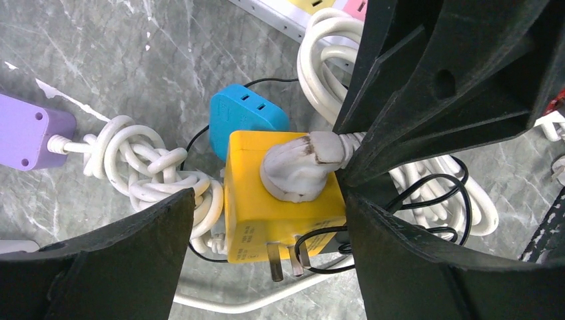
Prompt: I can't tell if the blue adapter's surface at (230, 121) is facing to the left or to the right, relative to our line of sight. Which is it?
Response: to the left

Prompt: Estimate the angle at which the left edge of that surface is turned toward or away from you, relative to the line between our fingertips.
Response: 30° away from me

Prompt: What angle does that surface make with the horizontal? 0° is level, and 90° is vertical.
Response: 48°

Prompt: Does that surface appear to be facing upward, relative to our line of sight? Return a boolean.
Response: false

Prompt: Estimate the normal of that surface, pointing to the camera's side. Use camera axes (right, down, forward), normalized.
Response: (-0.51, 0.57, -0.64)

